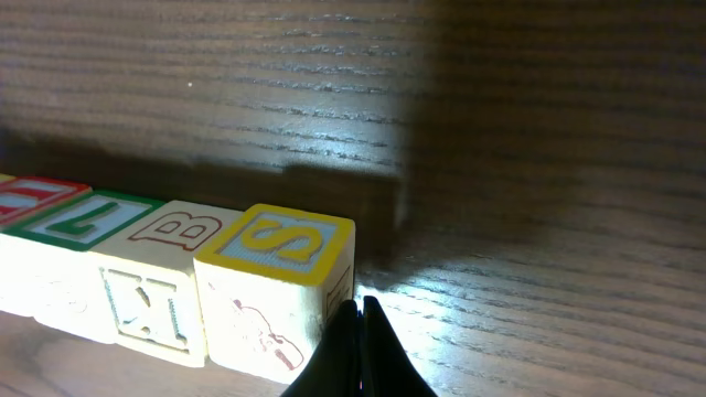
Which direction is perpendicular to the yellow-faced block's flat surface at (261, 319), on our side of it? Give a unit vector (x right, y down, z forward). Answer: x=-0.22, y=0.36, z=-0.91
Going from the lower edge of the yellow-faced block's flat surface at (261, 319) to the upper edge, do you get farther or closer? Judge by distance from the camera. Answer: Closer
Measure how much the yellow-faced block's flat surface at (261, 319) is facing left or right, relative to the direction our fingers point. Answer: Left by 13°
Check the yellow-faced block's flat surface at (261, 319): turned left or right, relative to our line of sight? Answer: Left
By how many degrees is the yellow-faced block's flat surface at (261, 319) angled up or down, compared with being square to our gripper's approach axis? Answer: Up by 3°
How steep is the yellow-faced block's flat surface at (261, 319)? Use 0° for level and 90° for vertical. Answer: 3°
